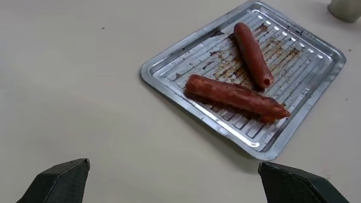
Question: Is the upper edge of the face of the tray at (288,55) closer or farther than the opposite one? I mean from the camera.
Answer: Farther.

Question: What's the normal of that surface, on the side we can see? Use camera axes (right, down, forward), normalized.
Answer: x=0.21, y=-0.68, z=-0.70

